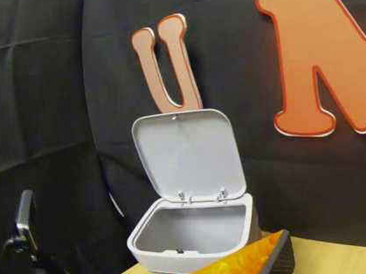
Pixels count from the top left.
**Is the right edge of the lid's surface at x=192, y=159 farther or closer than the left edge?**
Closer

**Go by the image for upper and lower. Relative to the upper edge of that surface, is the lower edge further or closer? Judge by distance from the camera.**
Further

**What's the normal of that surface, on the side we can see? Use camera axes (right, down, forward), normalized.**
x=-0.35, y=0.30, z=-0.89

